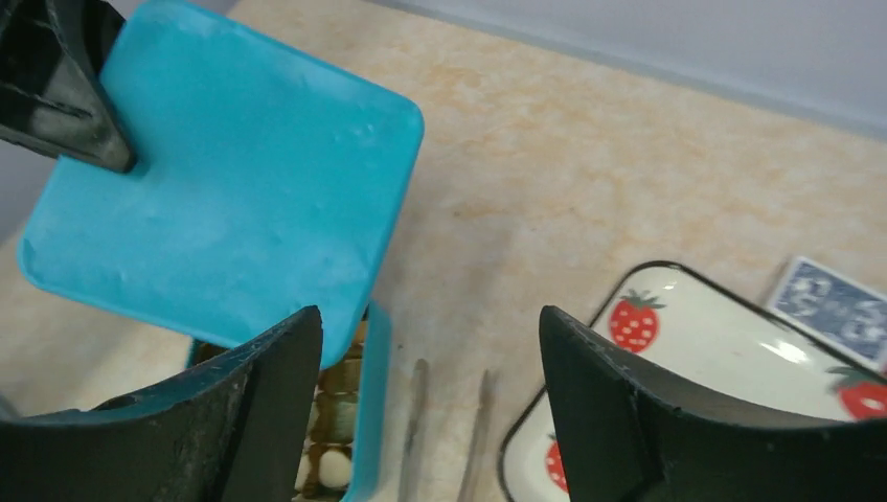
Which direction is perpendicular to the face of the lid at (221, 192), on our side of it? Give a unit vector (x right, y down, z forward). (0.25, -0.05, -0.97)
